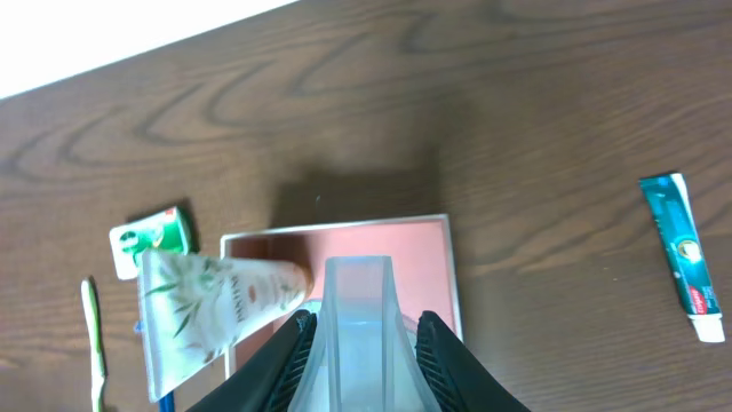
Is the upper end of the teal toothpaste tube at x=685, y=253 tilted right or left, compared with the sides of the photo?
Left.
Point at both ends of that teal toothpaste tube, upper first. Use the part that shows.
x=660, y=174 and x=713, y=341
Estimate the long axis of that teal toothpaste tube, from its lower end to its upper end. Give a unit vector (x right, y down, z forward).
x=-0.12, y=-0.97, z=0.21
